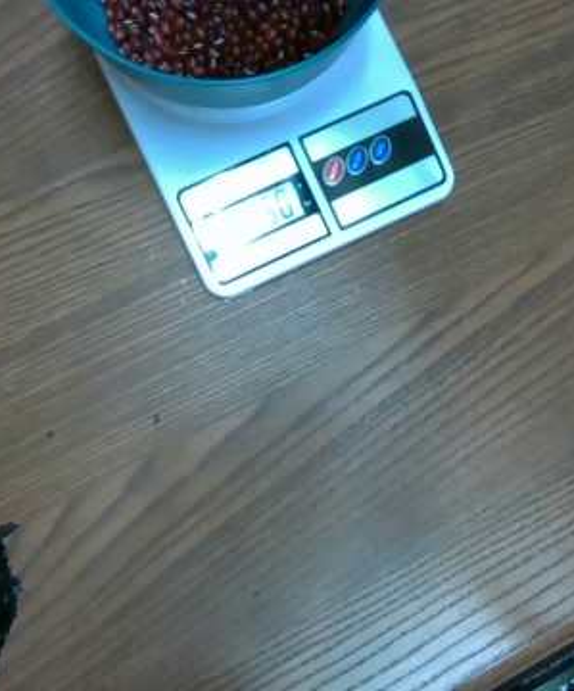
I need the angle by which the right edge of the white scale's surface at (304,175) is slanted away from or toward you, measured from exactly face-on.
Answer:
4 degrees away
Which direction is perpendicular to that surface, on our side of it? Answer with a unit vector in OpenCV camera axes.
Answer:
x=0.05, y=0.02, z=-1.00
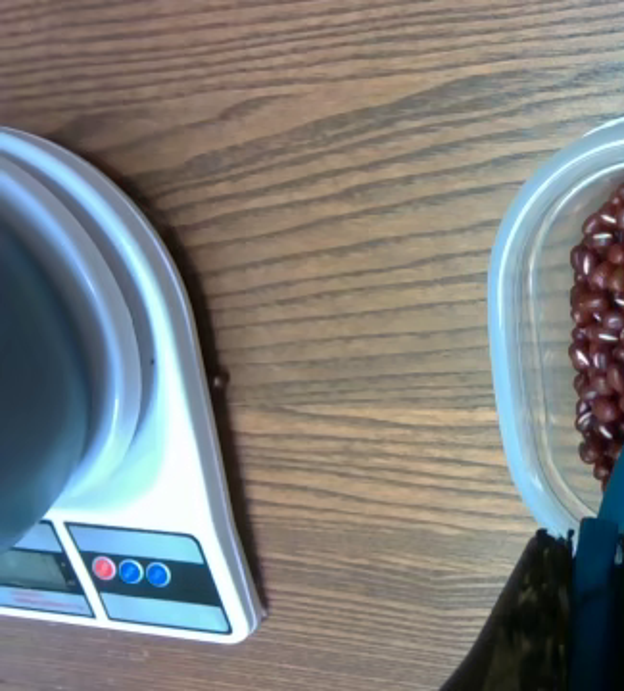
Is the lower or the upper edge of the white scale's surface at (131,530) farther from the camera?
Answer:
lower
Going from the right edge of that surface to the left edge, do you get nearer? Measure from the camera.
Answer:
no
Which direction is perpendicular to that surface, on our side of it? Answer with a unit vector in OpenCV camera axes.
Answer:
x=-0.56, y=0.34, z=-0.76
